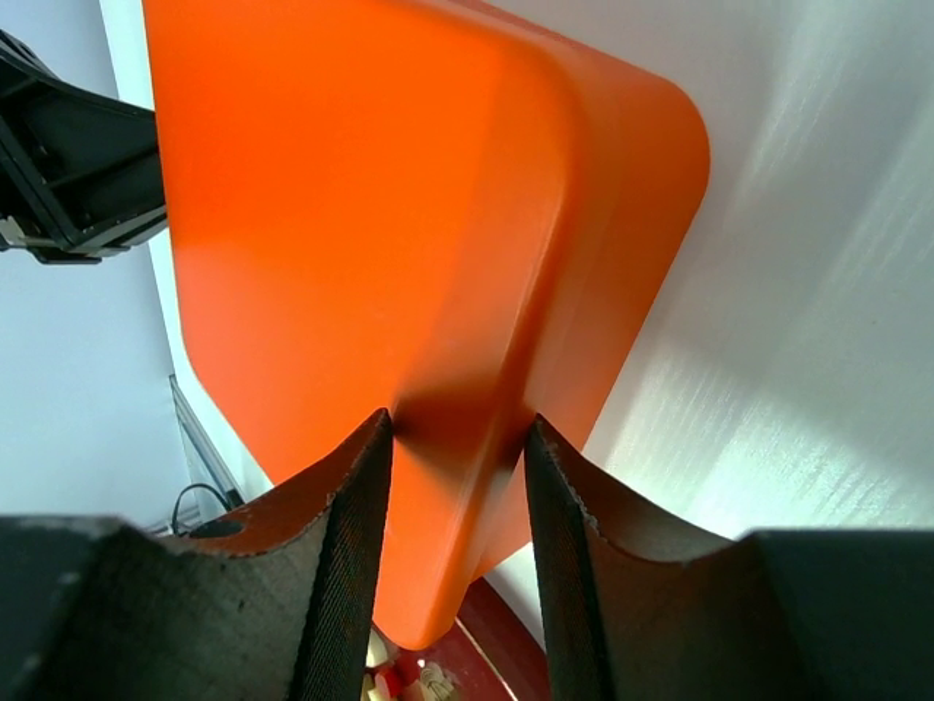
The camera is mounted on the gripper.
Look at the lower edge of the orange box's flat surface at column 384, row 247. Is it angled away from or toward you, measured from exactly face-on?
away
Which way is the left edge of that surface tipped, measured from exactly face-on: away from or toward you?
away
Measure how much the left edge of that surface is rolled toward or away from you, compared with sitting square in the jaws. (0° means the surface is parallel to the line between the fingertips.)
away by 47°
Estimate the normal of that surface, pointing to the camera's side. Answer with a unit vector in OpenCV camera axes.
x=-0.73, y=0.25, z=-0.64
